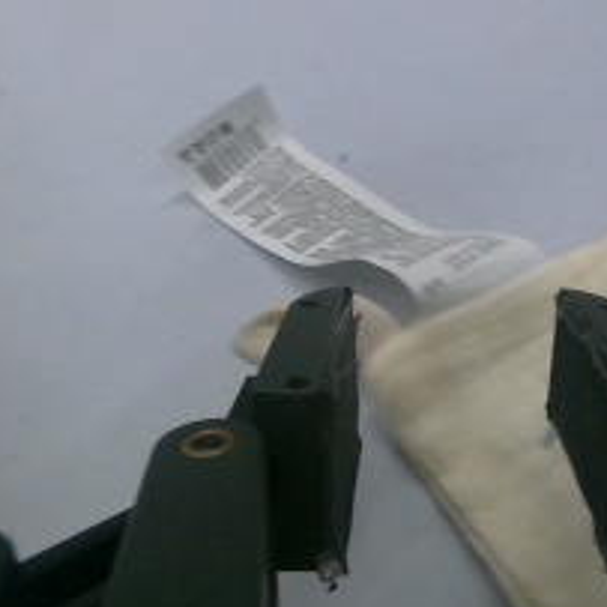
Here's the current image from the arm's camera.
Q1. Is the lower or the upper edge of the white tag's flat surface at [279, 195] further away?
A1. the upper edge

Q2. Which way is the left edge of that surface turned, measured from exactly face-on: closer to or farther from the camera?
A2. farther from the camera

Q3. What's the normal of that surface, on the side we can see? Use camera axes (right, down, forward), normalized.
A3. (-0.17, -0.54, -0.83)

